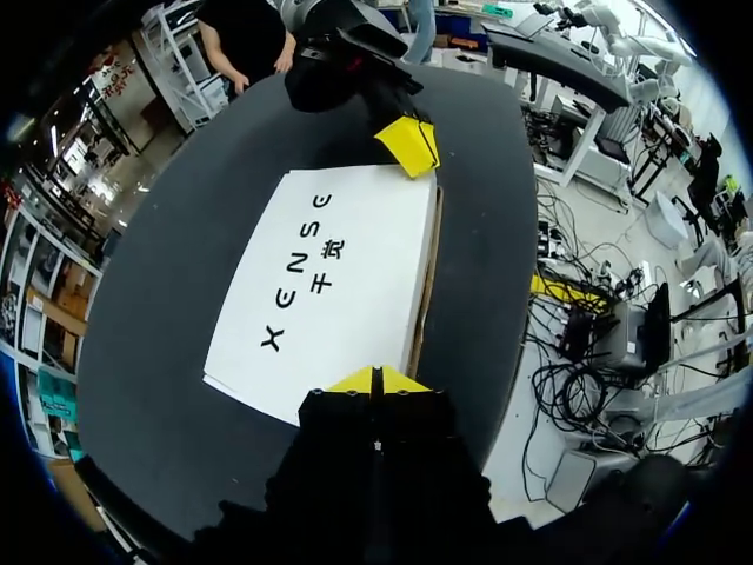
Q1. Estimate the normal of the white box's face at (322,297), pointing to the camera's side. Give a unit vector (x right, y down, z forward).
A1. [-0.22, -0.39, -0.89]

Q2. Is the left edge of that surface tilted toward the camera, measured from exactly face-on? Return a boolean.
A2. false

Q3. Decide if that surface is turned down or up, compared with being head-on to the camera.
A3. up

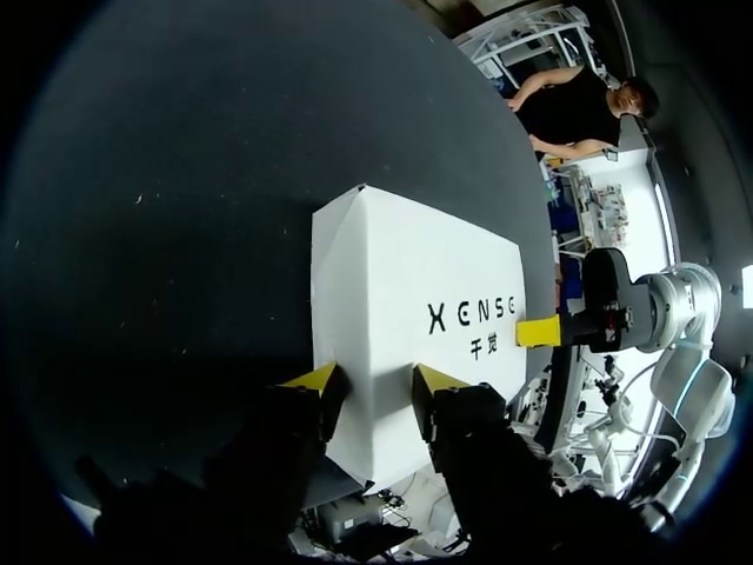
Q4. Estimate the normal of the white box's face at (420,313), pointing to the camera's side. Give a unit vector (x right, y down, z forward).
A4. [0.61, -0.06, -0.79]

